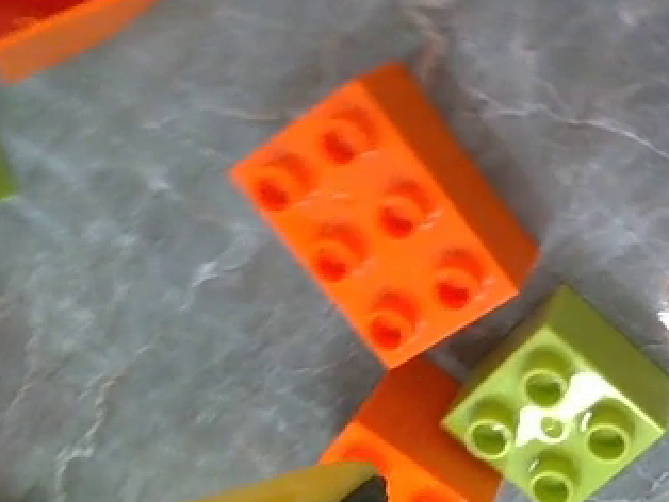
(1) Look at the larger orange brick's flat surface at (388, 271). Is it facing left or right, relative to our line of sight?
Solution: left
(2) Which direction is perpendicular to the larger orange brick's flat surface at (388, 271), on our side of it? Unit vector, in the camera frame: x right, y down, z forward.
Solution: (-0.41, 0.35, -0.84)
